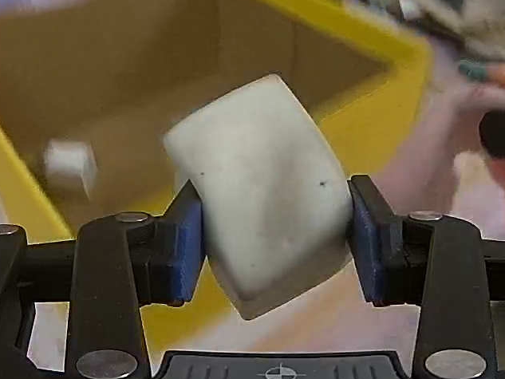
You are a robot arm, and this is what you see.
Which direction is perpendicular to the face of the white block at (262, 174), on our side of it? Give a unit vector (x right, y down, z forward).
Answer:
x=0.00, y=-0.39, z=-0.92
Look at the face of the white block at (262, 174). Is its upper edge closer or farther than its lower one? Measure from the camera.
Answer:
farther
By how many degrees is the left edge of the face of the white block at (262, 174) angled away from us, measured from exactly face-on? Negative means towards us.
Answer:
-1
